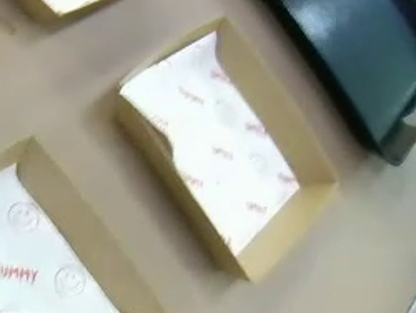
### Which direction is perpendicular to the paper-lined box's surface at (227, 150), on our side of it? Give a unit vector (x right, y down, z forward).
x=0.60, y=-0.32, z=-0.73

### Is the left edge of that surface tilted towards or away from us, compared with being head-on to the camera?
Towards.

